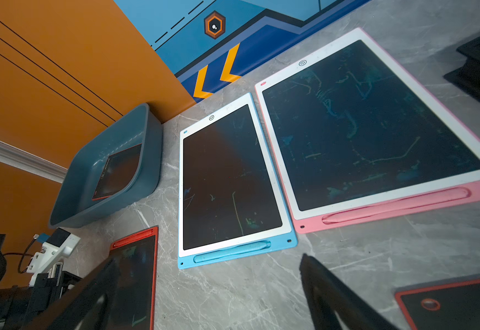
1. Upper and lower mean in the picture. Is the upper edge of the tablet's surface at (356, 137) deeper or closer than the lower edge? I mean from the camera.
Deeper
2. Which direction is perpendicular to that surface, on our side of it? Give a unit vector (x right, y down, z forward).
[-0.41, -0.44, -0.80]
